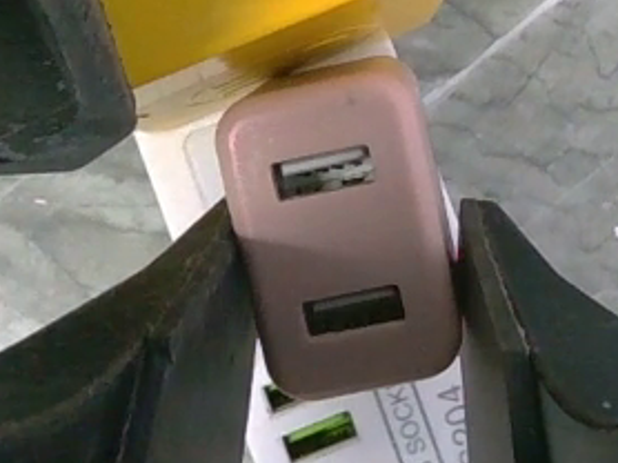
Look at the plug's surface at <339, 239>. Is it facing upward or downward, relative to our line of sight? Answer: Down
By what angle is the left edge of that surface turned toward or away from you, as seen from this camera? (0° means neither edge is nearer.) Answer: 4 degrees away
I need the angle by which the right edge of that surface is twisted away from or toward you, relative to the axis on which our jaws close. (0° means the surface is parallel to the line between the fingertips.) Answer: 0 degrees
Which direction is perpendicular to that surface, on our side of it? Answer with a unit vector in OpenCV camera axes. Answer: [-0.10, 0.16, -0.98]
